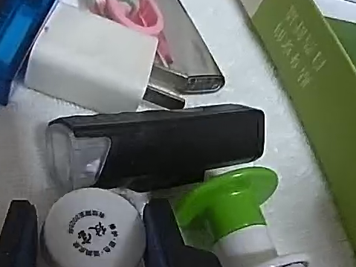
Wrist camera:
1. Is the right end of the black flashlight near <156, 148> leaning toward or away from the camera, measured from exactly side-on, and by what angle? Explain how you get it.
Ends: right <267, 134>; left <46, 159>
Axis, left to right (right, down, forward): x=0.85, y=-0.09, z=0.51
Result: Away from the camera by 30°
